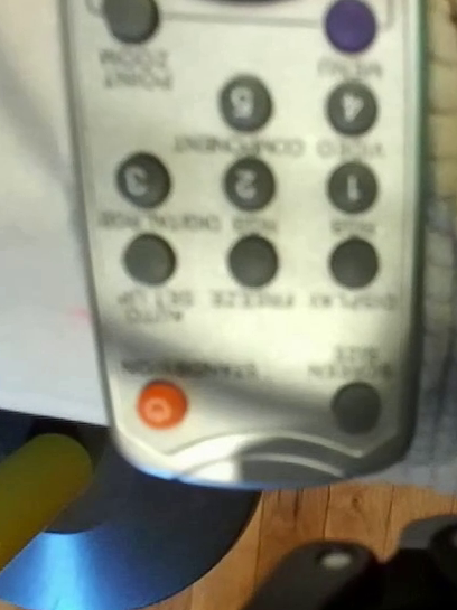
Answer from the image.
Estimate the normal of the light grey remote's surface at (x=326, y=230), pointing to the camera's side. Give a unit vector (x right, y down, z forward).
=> [-0.18, 0.14, -0.97]
